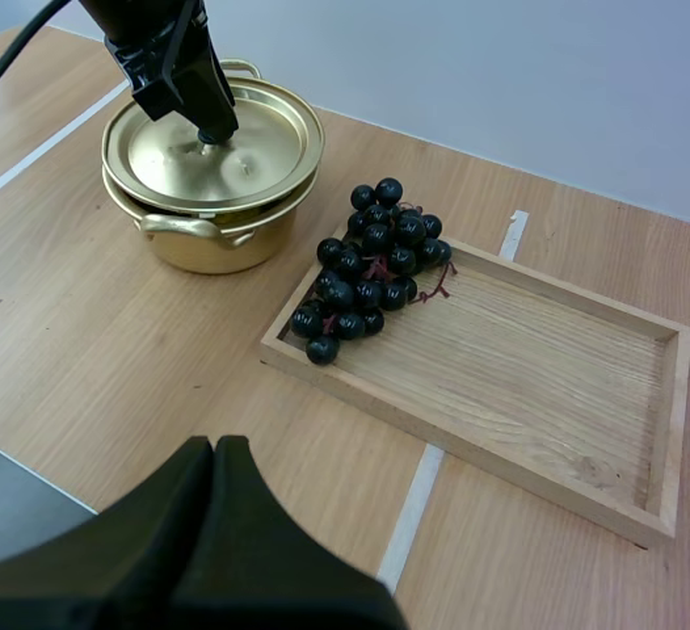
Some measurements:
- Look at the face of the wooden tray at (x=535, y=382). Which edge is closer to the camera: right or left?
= Left.
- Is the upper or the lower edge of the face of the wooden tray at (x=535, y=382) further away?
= Upper.
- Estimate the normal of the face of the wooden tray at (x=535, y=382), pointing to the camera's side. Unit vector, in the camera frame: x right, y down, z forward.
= [0.11, -0.58, -0.81]
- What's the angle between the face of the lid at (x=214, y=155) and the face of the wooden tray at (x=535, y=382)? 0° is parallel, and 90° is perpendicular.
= 1°.
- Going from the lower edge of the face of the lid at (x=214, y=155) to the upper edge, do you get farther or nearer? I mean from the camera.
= Farther.
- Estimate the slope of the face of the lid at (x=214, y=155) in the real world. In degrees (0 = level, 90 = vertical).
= 2°.
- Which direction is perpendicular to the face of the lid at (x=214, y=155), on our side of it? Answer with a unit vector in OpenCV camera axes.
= [0.13, -0.59, -0.80]
